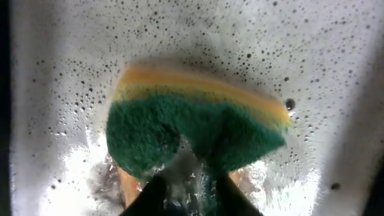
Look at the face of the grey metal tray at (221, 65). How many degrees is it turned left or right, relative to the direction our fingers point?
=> 3° left.
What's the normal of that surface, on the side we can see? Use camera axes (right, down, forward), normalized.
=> x=-0.05, y=0.20, z=-0.98
